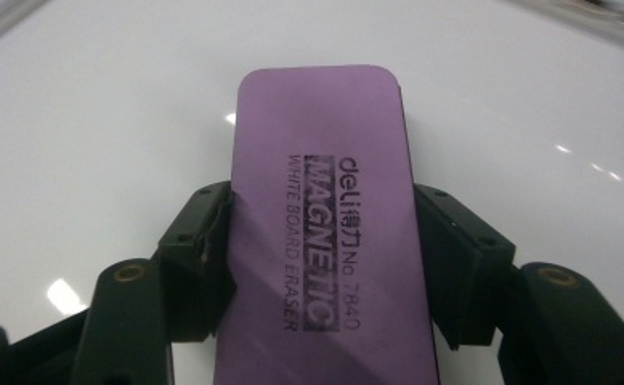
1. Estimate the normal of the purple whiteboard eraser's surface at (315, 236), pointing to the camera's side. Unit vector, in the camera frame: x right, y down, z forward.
(-0.01, -0.31, -0.95)
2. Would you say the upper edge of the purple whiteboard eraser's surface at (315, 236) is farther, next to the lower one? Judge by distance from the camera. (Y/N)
Y
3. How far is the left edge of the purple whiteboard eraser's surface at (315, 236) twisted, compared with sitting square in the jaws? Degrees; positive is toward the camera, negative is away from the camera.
-5
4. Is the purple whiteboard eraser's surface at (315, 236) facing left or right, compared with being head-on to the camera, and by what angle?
0°
